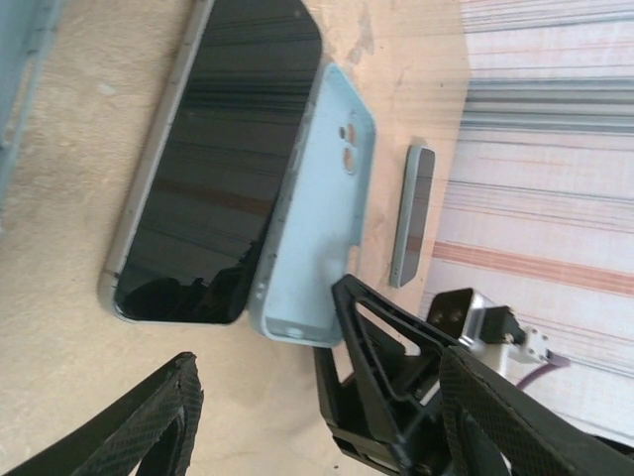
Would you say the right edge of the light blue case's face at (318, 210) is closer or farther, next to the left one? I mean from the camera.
farther
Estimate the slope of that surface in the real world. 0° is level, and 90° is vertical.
6 degrees
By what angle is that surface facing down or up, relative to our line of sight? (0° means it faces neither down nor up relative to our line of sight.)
9 degrees down
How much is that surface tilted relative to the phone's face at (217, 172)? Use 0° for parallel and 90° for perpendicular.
5 degrees
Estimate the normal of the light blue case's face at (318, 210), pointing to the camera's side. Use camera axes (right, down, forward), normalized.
(0.83, 0.12, -0.55)
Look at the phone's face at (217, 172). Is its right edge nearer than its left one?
nope
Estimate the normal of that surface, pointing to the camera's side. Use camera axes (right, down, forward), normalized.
(0.85, 0.19, -0.49)
